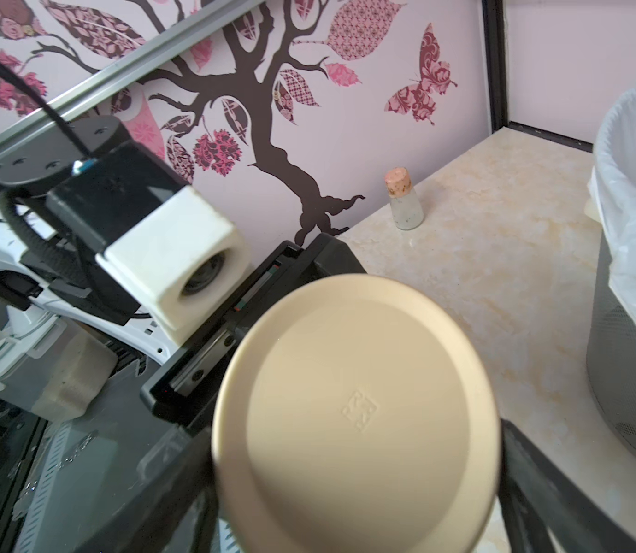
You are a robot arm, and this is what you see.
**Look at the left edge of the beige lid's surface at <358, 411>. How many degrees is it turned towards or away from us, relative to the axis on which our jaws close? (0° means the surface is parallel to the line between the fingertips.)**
towards by 2°

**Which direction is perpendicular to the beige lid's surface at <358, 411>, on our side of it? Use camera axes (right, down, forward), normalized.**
x=-0.08, y=-0.41, z=-0.91

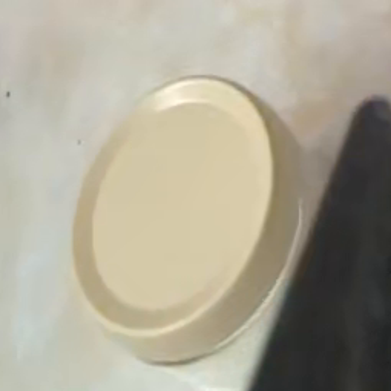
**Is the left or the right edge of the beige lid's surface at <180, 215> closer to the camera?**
right

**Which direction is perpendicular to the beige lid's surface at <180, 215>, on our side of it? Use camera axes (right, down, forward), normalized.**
x=-0.44, y=-0.27, z=-0.86

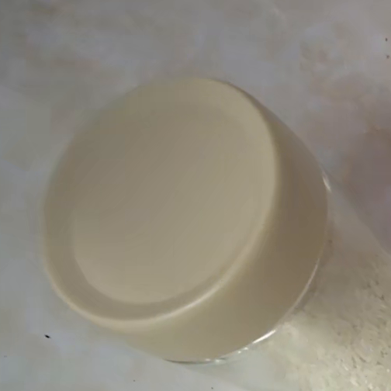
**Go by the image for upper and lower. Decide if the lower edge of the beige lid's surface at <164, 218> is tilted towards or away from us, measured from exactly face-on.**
towards

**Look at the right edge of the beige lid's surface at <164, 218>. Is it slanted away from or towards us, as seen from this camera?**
towards

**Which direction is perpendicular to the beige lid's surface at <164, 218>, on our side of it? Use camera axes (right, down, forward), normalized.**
x=-0.62, y=-0.46, z=-0.64

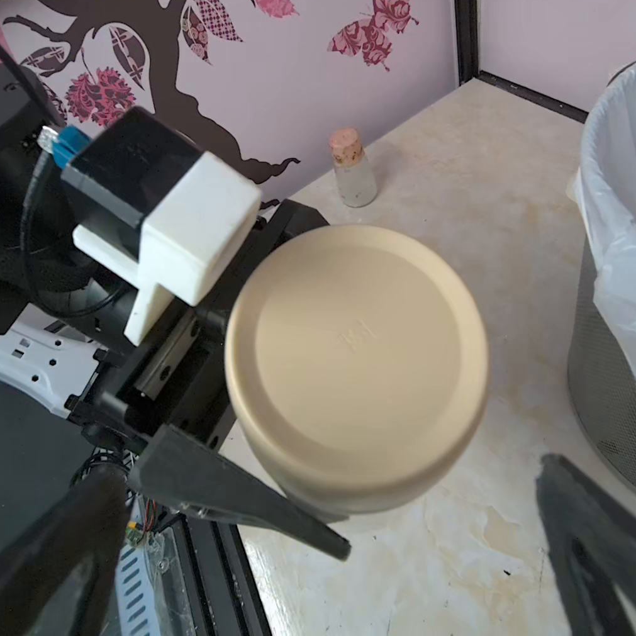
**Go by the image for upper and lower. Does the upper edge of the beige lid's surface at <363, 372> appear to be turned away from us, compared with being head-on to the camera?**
yes

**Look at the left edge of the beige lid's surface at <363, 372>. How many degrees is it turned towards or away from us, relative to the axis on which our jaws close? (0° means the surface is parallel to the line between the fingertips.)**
towards by 1°

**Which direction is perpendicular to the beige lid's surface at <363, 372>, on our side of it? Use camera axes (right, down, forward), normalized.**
x=-0.01, y=-0.40, z=-0.92

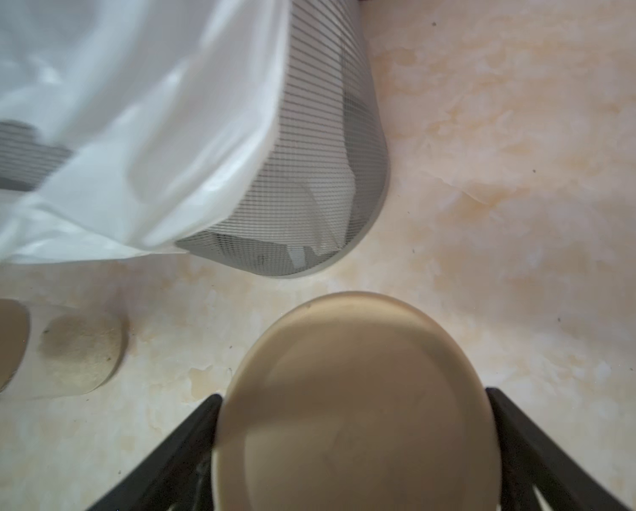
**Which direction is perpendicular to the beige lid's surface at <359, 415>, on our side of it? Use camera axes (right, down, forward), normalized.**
x=-0.20, y=-0.28, z=-0.94

